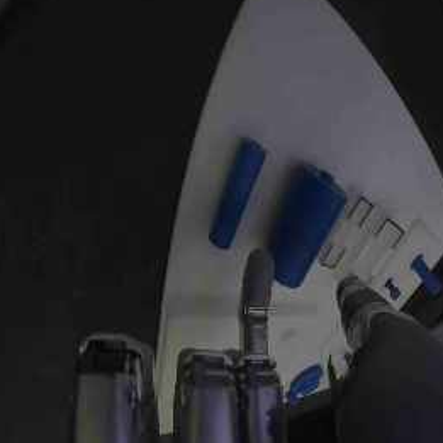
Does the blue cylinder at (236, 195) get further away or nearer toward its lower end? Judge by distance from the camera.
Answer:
further away
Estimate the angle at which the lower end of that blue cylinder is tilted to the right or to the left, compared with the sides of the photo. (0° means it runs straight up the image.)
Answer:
to the left by 20°
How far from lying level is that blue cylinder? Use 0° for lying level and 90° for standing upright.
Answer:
1°
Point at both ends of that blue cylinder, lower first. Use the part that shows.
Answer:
(217, 247) and (256, 142)
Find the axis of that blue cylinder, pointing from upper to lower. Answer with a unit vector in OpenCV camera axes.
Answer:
x=-0.34, y=0.84, z=0.43
